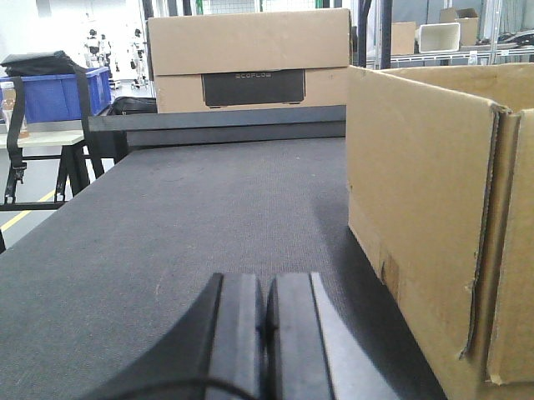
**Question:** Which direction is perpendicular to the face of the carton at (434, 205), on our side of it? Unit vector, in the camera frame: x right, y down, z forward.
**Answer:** (-1.00, 0.10, -0.02)

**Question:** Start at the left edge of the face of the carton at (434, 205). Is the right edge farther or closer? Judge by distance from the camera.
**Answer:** Closer.

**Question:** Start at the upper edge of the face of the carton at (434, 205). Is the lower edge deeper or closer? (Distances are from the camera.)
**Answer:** Deeper.

